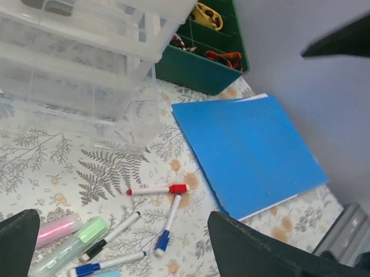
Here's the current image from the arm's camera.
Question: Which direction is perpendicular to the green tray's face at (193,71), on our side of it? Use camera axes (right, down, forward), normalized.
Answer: [0.04, 0.89, -0.45]

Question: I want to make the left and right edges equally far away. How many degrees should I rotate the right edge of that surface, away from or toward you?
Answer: turn it 6 degrees toward me

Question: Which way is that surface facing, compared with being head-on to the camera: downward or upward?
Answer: downward

